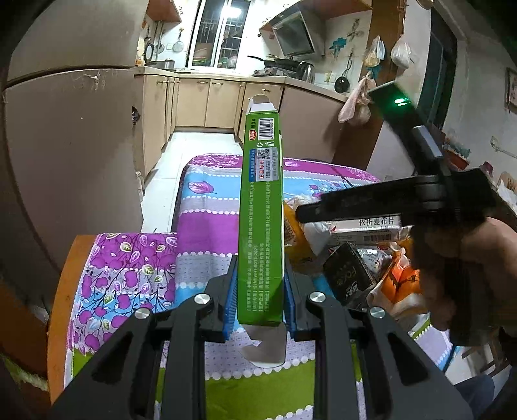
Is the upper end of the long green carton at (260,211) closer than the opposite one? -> no
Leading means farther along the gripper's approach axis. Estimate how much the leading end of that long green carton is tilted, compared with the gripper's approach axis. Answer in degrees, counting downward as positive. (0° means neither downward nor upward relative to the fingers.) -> -53
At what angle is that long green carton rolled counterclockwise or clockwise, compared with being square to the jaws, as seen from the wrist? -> clockwise by 1°
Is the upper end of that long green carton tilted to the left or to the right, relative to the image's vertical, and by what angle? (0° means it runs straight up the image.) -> to the right by 1°
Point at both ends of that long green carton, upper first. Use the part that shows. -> (262,94) and (259,327)
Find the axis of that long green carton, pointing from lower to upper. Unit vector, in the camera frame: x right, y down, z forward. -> [0.01, -0.92, 0.39]
